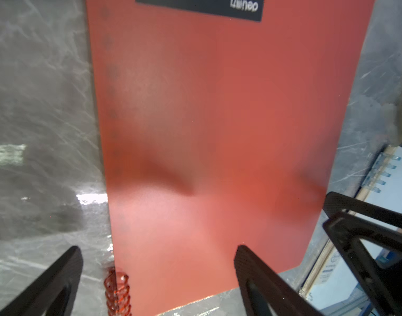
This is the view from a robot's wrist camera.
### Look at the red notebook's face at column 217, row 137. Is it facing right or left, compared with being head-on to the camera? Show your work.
Normal (right, down, forward): (0.52, 0.35, -0.78)
Result: right

